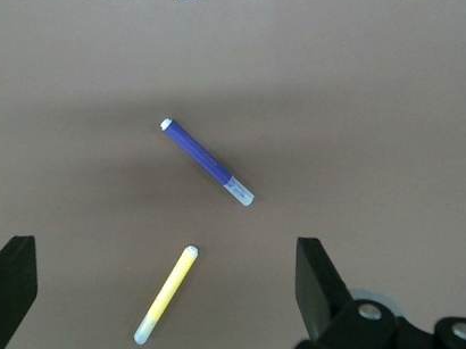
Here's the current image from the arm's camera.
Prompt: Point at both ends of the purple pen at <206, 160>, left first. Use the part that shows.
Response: <164, 120> and <250, 203>

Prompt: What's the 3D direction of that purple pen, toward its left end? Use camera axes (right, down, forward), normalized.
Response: [-0.70, -0.66, -0.29]

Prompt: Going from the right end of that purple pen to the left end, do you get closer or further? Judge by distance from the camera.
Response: Closer

